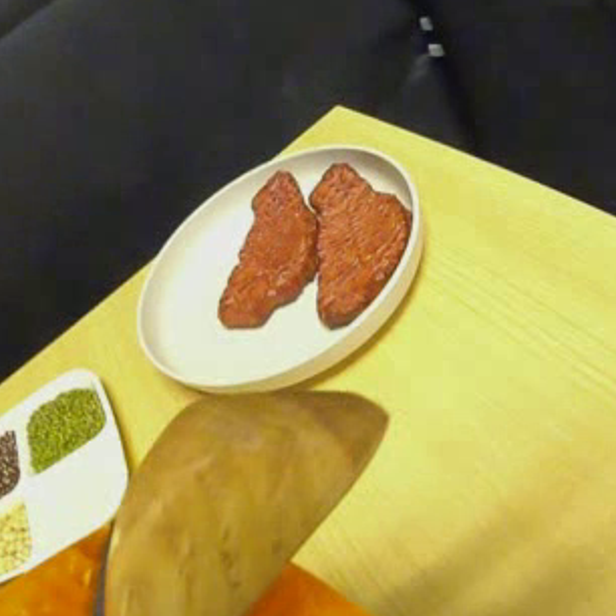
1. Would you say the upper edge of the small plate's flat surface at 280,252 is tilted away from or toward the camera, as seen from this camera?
Away from the camera
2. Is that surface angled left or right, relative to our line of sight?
Left
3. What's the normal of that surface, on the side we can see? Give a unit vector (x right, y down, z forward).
[-0.54, -0.52, -0.66]
